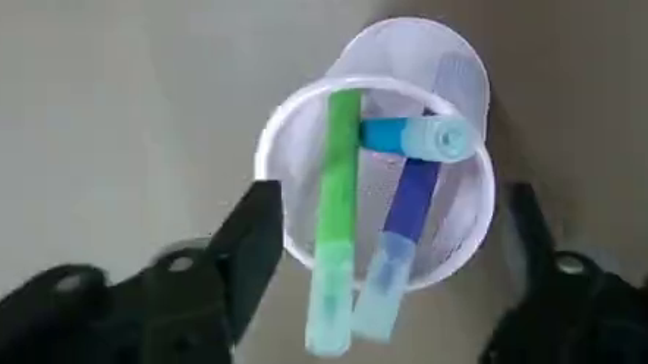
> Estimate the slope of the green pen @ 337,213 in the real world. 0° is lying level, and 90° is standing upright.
58°
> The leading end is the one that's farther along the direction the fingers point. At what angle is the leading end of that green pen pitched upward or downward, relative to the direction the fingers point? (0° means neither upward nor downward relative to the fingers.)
39° upward
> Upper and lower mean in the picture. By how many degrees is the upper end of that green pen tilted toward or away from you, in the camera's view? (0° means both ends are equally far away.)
27° away from me
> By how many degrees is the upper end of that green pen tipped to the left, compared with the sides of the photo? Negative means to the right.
-5
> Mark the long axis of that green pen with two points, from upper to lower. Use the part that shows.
347,89 and 325,355
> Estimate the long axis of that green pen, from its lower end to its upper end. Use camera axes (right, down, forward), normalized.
(0.07, -0.88, 0.47)
